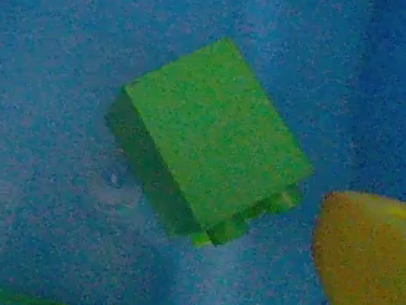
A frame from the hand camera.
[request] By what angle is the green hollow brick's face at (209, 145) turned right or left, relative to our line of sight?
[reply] Right by 15°.
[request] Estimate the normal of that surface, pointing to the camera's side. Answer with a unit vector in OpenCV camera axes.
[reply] (0.25, -0.20, -0.95)
